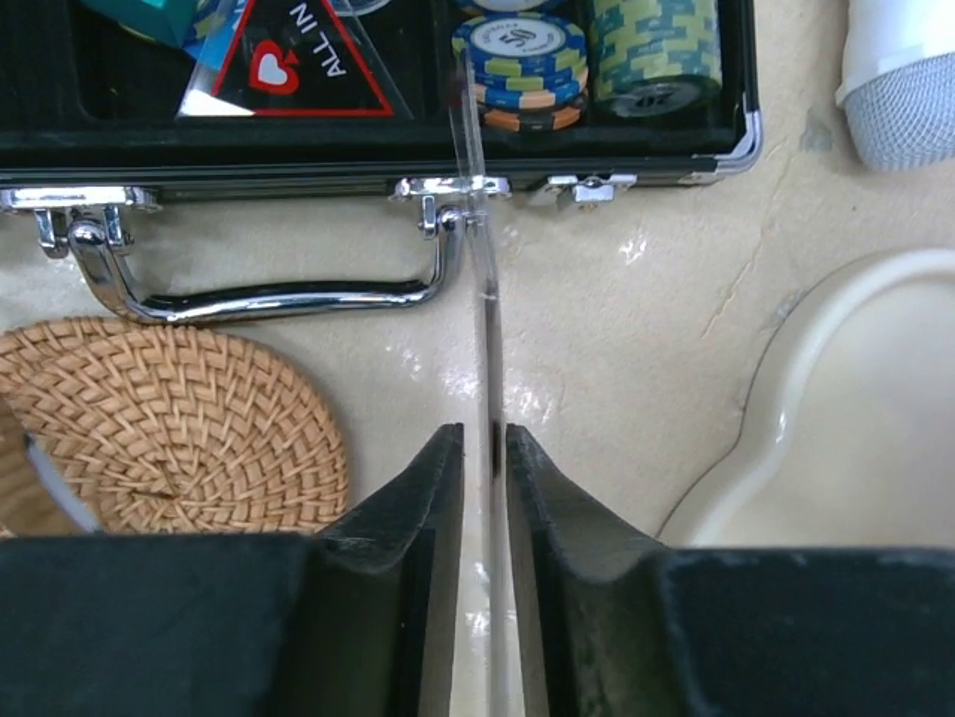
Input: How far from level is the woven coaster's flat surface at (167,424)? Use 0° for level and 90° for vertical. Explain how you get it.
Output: Normal (right, down, forward): (0.19, -0.07, -0.98)
Up: (0.23, 0.05, -0.97)
Result: 7°.
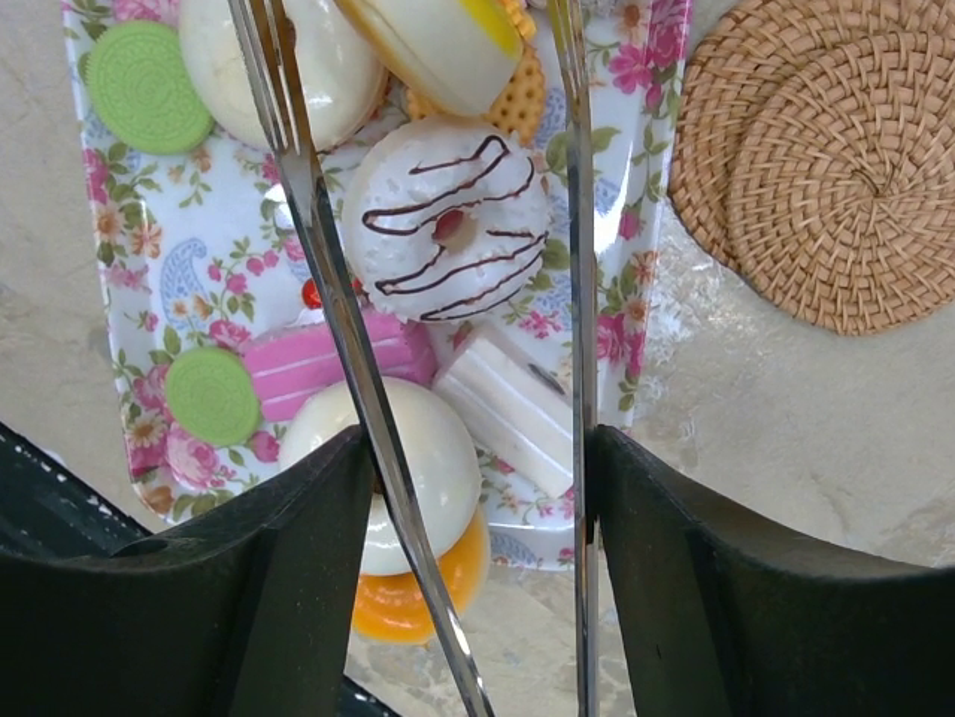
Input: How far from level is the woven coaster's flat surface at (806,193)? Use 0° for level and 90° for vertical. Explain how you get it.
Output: Normal (right, down, forward): (-0.10, 0.29, -0.95)
Up: (-0.11, 0.31, -0.95)
Result: 1°.
